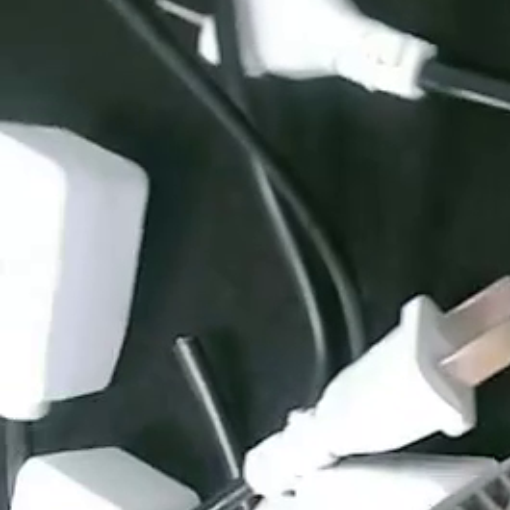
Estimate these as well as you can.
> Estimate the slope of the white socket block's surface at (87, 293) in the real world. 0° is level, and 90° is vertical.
75°
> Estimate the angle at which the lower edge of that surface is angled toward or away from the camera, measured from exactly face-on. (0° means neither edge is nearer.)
away by 19°
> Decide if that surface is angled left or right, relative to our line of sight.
right
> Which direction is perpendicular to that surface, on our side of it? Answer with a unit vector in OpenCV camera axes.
(0.48, 0.27, -0.83)
